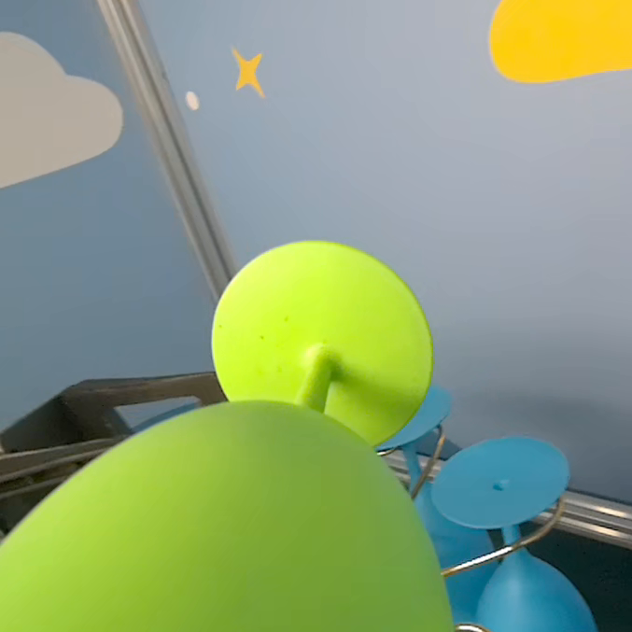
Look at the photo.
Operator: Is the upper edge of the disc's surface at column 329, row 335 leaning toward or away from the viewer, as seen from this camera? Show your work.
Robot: Normal (right, down, forward): [-0.30, 0.19, -0.94]
Result: toward
